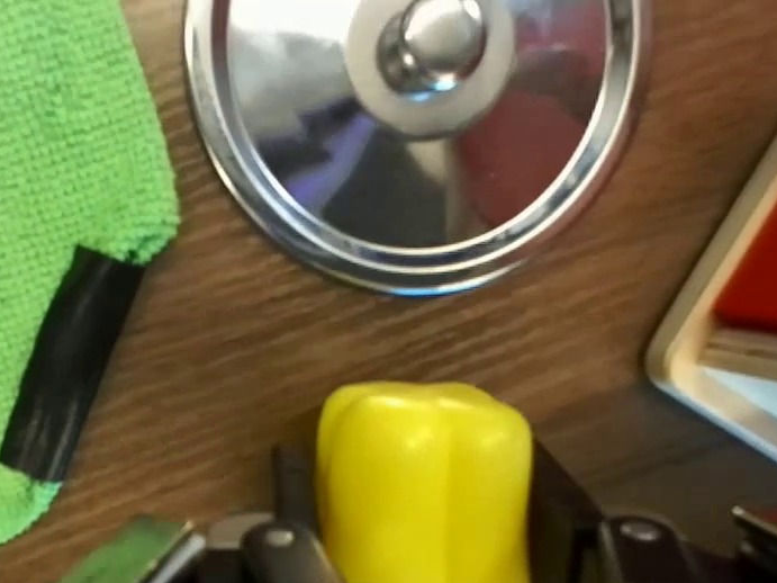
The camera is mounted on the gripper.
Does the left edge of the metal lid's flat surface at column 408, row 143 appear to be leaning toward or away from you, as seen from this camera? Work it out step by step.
Normal (right, down, forward): (0.26, 0.10, -0.96)
Result: Toward me.
